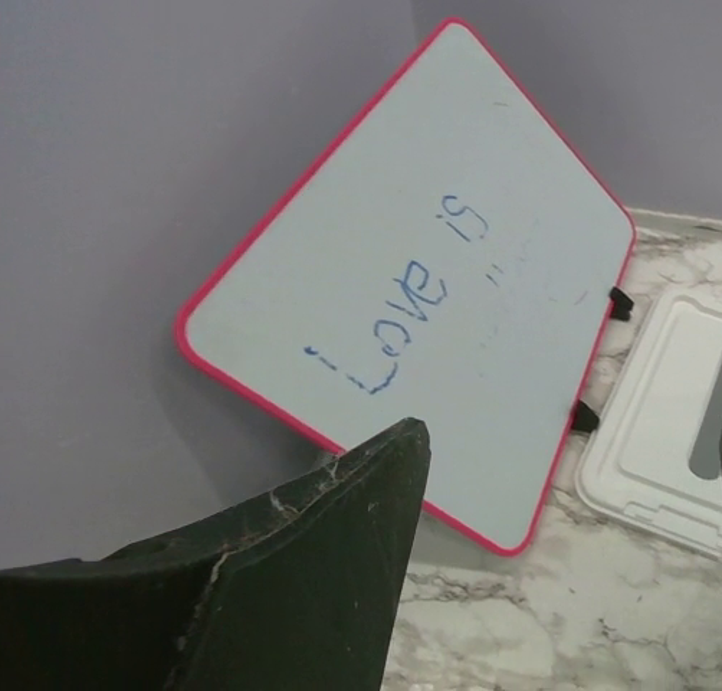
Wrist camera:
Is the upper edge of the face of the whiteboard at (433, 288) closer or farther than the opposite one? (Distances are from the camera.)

Farther.

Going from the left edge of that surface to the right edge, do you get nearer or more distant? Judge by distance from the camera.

More distant.

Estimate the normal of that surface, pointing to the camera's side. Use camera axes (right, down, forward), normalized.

(0.47, -0.22, -0.85)

